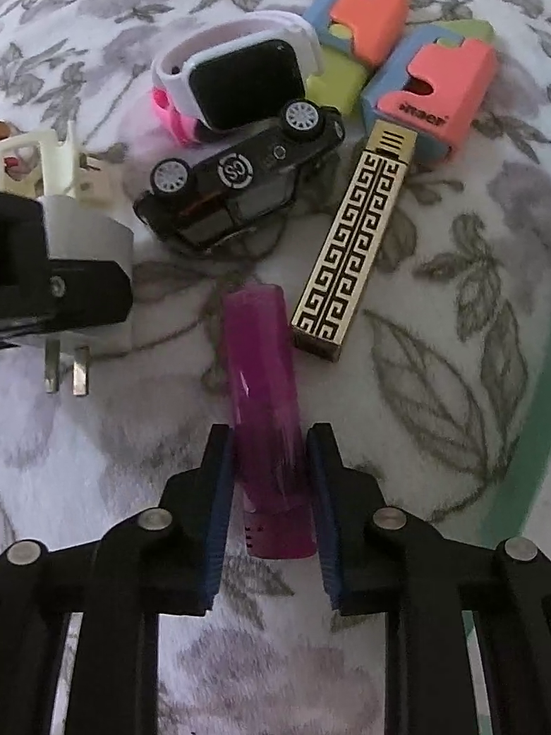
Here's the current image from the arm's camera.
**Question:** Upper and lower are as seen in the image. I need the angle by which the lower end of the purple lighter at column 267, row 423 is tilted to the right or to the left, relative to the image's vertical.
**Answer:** 8 degrees right.

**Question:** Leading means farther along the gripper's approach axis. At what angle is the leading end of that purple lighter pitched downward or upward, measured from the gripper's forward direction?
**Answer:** 60 degrees up.

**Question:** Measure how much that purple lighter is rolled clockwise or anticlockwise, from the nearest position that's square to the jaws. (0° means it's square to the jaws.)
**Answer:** 9 degrees anticlockwise.

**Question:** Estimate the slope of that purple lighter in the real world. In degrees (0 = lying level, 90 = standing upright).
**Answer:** 2 degrees.

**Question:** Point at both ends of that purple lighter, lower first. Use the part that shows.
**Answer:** column 286, row 560 and column 248, row 284

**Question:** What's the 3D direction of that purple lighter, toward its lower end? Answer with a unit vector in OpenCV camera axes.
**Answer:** [0.14, 0.98, -0.16]

